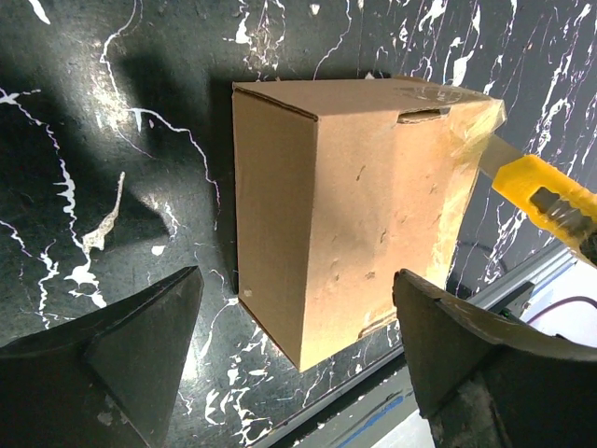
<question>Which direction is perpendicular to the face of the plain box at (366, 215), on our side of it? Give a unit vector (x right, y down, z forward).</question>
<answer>x=0.57, y=0.42, z=-0.71</answer>
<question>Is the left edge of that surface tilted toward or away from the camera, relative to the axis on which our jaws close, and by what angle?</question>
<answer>35 deg toward.</answer>
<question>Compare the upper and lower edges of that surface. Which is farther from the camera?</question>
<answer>Lower.</answer>
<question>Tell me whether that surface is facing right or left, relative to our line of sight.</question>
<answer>Right.</answer>
